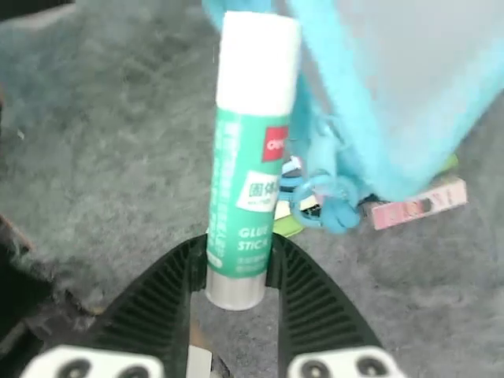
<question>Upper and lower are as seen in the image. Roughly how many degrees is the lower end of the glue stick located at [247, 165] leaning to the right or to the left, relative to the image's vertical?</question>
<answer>To the left by 5°.</answer>
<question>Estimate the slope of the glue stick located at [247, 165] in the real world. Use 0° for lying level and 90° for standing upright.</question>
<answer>9°.</answer>
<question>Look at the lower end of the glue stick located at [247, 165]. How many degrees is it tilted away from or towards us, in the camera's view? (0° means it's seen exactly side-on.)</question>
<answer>Away from us by 26°.</answer>
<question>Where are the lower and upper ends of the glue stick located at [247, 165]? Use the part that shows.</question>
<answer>[234, 310] and [261, 12]</answer>
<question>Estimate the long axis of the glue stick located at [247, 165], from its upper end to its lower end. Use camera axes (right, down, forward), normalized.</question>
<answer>x=-0.09, y=0.90, z=0.43</answer>
